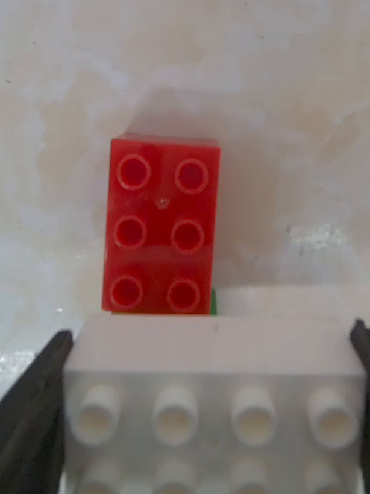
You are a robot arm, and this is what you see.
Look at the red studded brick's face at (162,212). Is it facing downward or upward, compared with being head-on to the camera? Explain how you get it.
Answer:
Normal (right, down, forward): (-0.02, 0.32, -0.95)
Result: down
